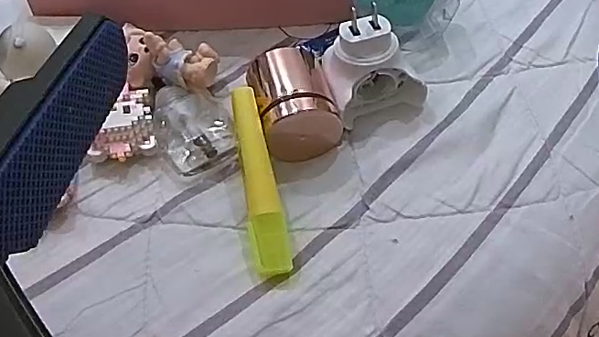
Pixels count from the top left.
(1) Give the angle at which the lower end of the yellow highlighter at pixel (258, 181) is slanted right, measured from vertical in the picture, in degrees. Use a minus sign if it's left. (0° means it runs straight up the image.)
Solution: 10
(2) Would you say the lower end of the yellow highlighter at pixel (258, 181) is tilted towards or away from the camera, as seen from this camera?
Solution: towards
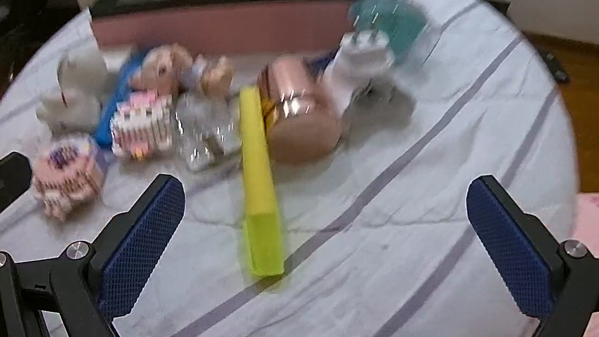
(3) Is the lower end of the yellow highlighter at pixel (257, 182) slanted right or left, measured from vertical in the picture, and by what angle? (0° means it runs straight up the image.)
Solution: right by 6°
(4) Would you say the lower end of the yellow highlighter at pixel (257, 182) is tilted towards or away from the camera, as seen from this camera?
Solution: towards
